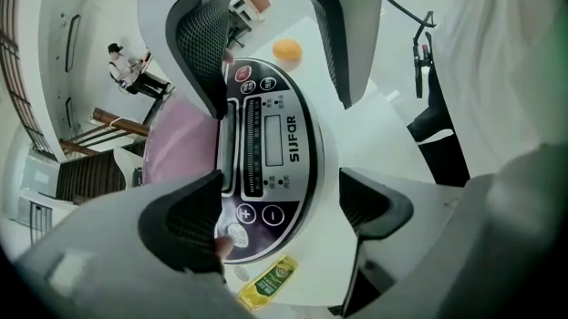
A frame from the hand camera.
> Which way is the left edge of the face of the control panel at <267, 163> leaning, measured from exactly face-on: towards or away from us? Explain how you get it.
Normal (right, down, forward): [-0.14, -0.03, -0.99]
Result: away
